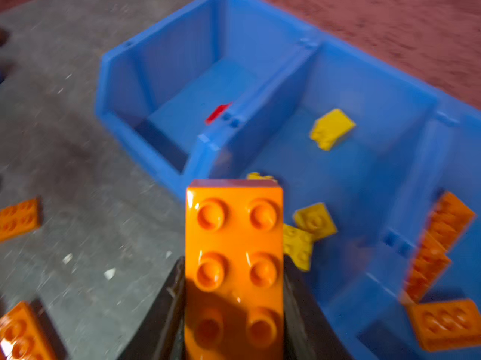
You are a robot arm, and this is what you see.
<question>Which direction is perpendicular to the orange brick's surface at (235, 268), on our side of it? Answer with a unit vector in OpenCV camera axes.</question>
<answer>x=0.07, y=0.09, z=-0.99</answer>
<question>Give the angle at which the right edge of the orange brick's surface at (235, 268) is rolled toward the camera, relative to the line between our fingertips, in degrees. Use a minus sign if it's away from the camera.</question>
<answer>-1</answer>
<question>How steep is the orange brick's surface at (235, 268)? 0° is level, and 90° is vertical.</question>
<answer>29 degrees</answer>
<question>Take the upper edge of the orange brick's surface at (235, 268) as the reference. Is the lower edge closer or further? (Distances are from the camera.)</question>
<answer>further</answer>
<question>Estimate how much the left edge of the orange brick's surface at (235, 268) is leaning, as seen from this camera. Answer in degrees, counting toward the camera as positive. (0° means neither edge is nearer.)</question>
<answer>3</answer>
